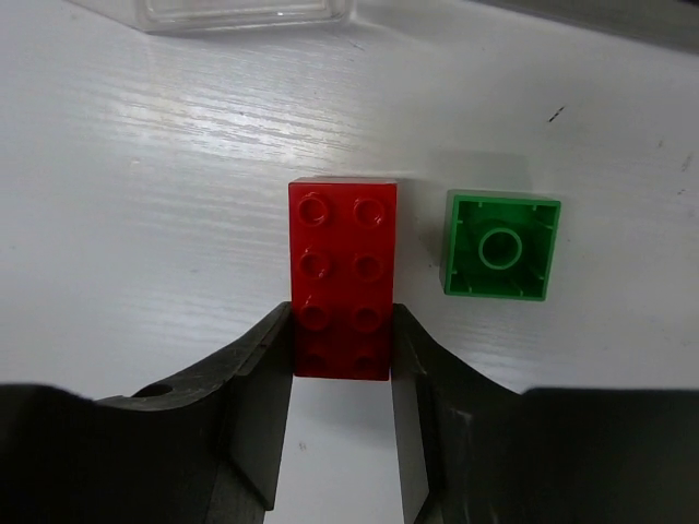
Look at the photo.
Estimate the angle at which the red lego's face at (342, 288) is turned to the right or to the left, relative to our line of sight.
4° left

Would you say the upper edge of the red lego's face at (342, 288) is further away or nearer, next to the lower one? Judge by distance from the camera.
nearer

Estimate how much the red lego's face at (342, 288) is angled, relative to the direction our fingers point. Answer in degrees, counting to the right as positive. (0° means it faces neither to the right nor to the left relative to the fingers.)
-2

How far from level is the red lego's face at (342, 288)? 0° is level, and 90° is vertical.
3°

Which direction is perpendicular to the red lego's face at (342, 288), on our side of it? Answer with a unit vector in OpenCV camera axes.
(-0.05, 0.22, -0.97)

